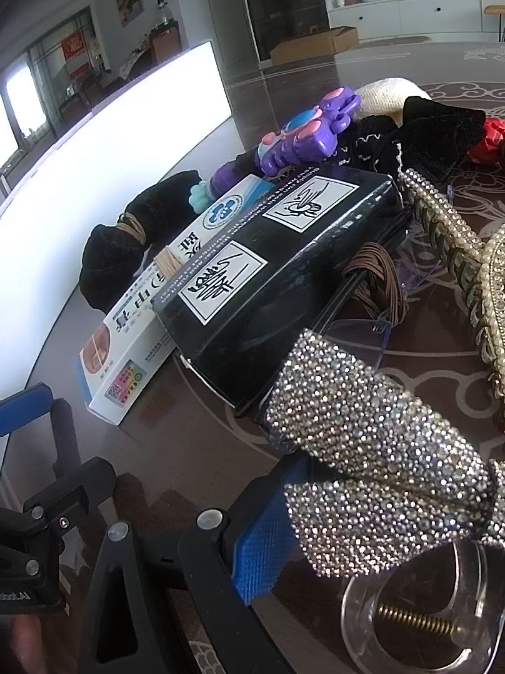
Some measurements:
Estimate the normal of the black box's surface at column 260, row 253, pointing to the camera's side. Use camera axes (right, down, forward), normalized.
(-0.50, -0.53, -0.68)
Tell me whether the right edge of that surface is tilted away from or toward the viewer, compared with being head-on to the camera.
toward
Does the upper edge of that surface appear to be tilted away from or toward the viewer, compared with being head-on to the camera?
away
